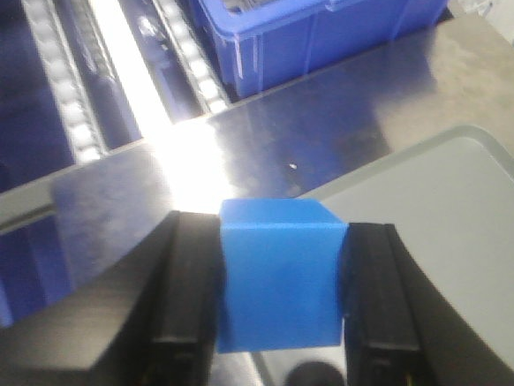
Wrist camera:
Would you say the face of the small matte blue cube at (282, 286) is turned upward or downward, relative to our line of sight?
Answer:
down
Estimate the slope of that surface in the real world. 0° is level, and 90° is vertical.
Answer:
42 deg
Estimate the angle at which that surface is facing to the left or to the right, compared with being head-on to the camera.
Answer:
8 deg right
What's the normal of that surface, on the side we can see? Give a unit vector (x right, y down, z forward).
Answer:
(0.07, 0.27, -0.96)
